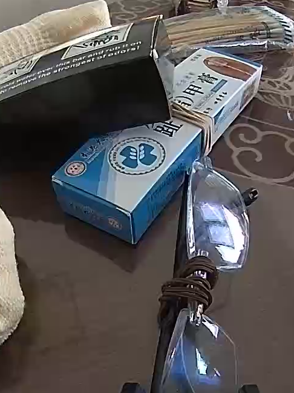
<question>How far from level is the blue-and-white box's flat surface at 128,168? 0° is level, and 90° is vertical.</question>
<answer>1 degree</answer>
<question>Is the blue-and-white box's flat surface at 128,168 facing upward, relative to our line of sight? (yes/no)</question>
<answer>Yes</answer>
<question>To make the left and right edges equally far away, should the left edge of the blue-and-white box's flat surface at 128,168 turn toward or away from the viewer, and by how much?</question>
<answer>Turn it 3 degrees toward the viewer</answer>
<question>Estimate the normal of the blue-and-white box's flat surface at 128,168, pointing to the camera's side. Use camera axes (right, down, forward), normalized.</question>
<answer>(-0.01, -0.64, -0.77)</answer>
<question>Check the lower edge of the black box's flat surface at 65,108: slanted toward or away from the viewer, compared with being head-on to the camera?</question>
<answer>Away from the viewer</answer>
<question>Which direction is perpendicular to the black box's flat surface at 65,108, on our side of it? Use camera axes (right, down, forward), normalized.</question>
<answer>(-0.06, 0.70, -0.72)</answer>
